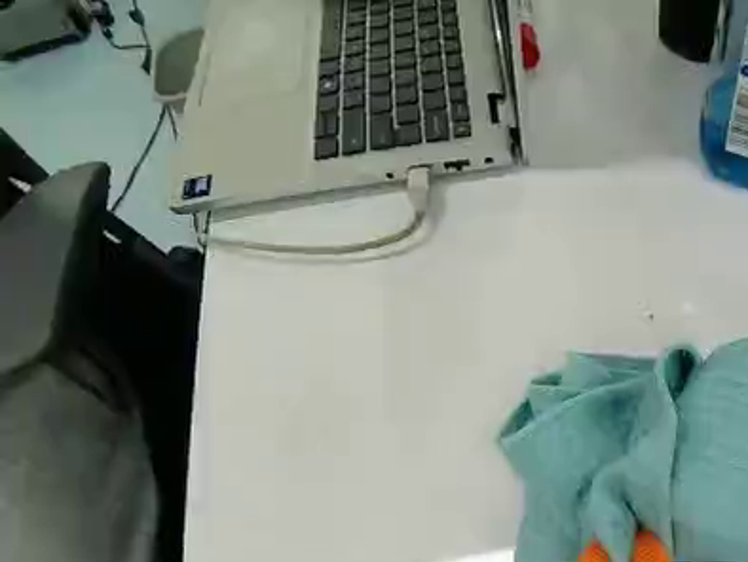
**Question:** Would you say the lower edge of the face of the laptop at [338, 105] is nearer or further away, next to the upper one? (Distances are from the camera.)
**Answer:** nearer

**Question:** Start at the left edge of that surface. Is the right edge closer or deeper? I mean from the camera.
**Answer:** closer

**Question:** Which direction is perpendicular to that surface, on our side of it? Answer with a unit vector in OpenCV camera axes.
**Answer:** [-0.37, -0.60, -0.71]

